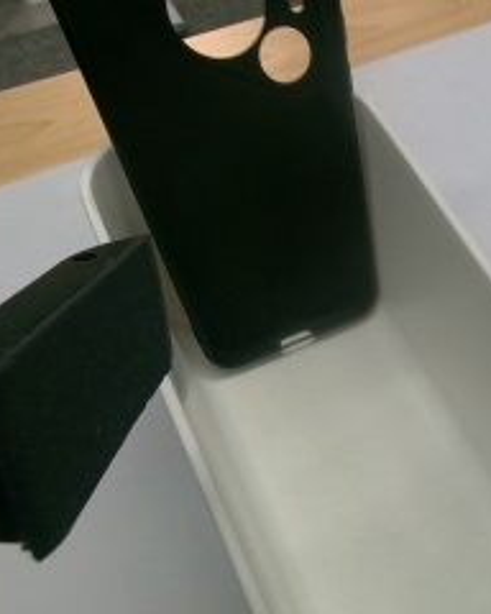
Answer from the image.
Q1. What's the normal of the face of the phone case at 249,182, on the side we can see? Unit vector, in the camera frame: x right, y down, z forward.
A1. [0.24, 0.54, -0.81]

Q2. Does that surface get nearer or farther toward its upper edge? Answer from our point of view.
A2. nearer

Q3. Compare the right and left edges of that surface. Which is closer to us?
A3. the left edge

